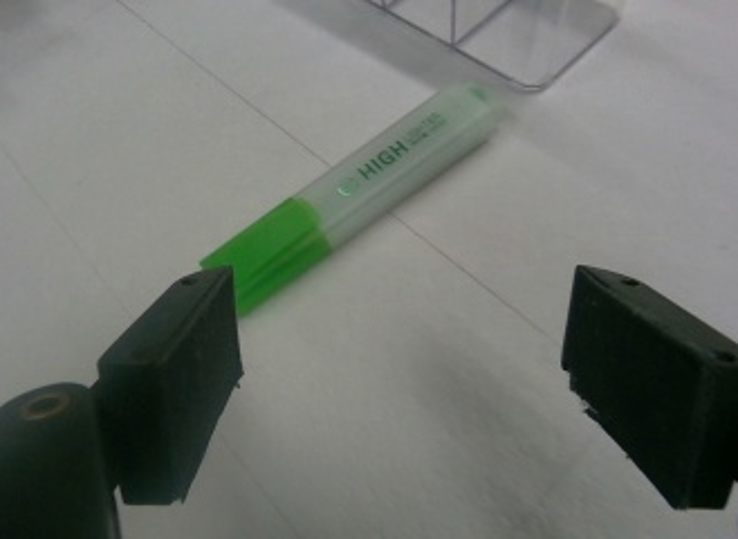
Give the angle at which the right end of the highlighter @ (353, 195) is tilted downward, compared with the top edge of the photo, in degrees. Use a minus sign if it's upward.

-36

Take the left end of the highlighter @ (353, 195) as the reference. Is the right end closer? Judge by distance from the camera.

No.

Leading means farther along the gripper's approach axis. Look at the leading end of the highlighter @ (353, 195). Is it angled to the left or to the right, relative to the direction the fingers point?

Right.

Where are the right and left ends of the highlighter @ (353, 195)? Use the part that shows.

(493, 94) and (220, 291)

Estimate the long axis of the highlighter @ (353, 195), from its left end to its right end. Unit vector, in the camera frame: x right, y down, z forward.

[0.79, -0.59, 0.18]

